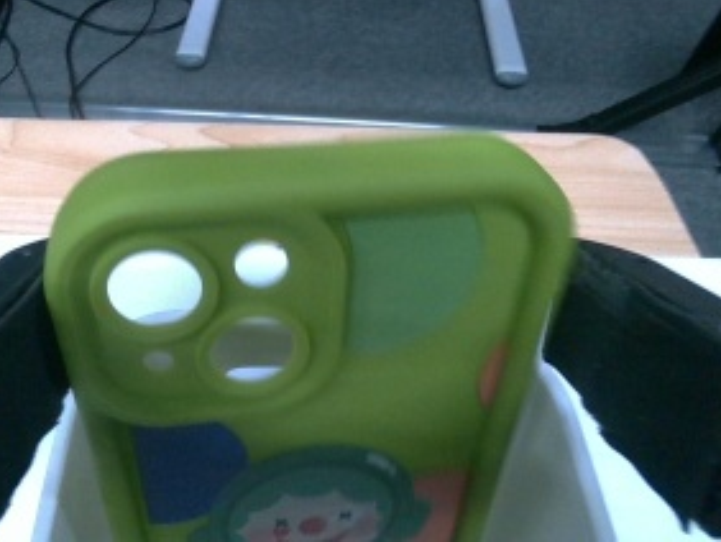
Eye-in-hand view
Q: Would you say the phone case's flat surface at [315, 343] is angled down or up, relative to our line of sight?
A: Down
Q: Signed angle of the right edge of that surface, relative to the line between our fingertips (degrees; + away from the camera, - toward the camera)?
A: 4
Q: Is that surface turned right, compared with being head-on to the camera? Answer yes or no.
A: Yes
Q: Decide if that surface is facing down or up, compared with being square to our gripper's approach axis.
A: Down
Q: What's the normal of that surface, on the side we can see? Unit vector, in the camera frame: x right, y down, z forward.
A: x=0.23, y=0.53, z=-0.81
